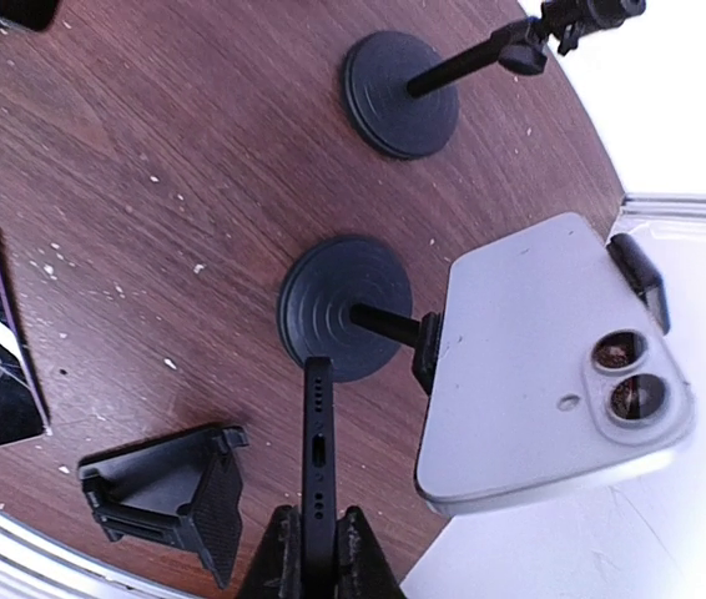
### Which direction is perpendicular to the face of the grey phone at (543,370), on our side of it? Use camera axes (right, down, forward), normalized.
x=-0.50, y=-0.80, z=-0.32

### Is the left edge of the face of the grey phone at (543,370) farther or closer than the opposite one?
farther

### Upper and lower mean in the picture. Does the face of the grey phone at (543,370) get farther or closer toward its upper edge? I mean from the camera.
farther

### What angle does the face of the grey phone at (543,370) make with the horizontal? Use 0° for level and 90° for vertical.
85 degrees

